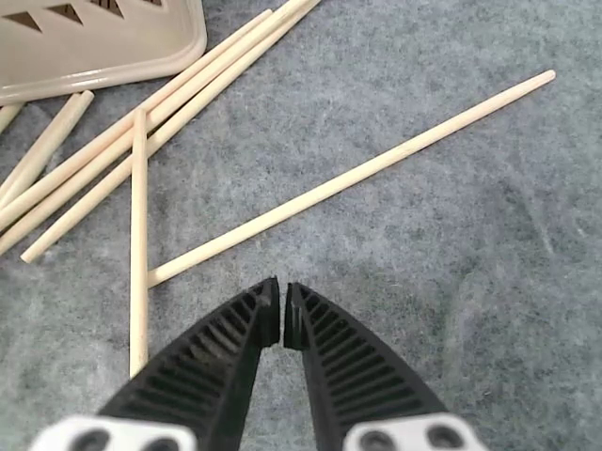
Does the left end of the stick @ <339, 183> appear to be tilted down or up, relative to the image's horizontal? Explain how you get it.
Ends: left <147, 281>; right <554, 73>
Result: down
